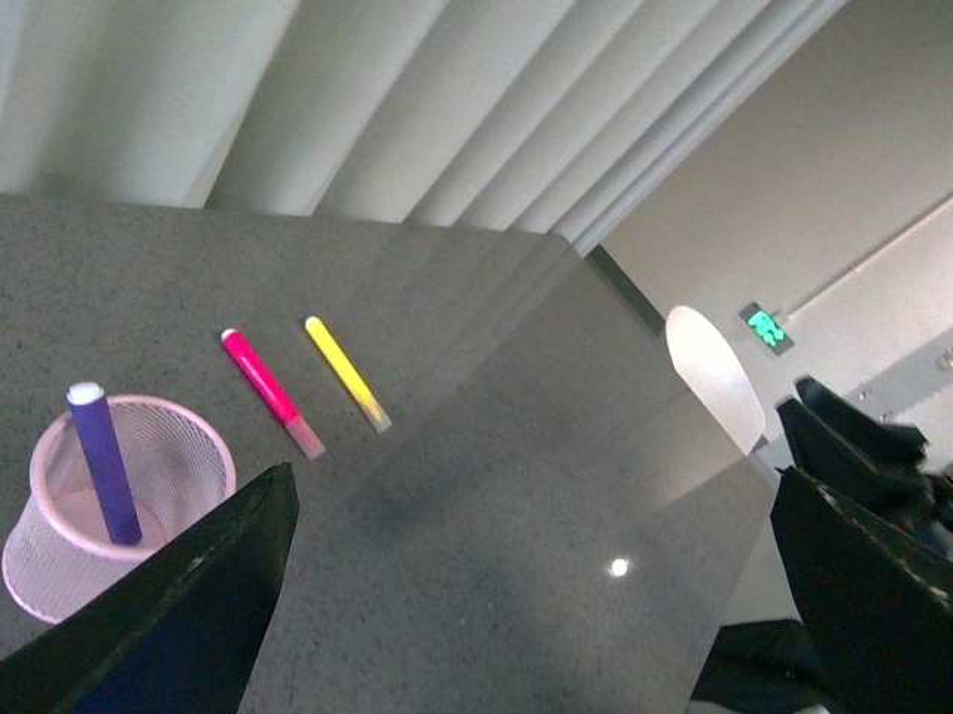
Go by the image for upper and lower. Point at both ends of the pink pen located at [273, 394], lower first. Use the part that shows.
[318, 455] and [226, 330]
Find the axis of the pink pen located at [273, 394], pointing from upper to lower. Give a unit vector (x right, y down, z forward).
[0.63, 0.76, -0.19]
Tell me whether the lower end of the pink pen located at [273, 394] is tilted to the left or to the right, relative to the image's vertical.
To the right
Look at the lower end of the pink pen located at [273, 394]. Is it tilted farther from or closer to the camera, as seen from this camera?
Closer to the camera
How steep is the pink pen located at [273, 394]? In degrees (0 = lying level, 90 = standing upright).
0°
